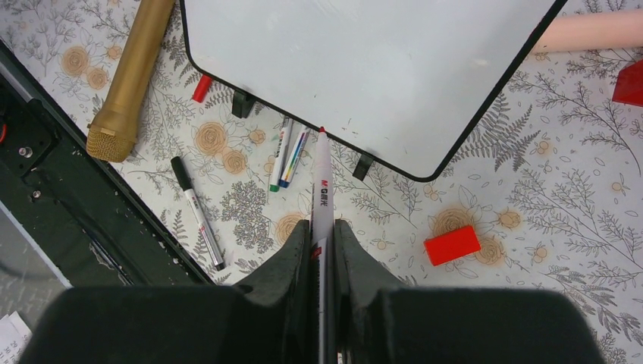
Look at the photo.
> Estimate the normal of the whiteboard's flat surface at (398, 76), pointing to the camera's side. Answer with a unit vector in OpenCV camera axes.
(-0.52, 0.58, -0.62)
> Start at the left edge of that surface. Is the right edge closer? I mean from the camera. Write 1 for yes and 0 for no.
1
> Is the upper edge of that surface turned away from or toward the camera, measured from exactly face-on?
toward
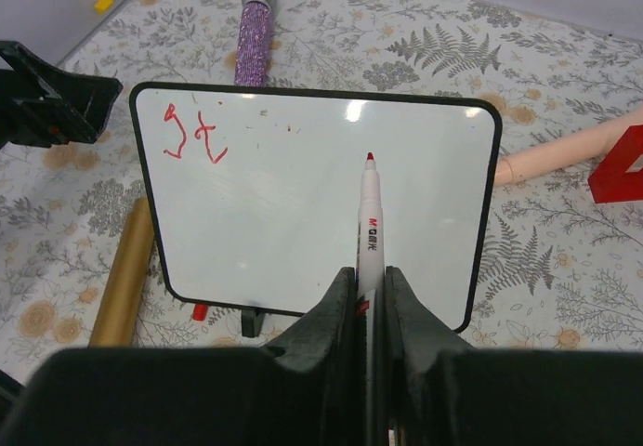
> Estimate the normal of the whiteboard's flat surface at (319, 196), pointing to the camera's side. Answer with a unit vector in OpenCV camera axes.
(-0.26, 0.39, -0.88)
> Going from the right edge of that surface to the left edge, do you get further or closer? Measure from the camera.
further
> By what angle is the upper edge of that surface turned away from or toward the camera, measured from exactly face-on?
toward by 20 degrees
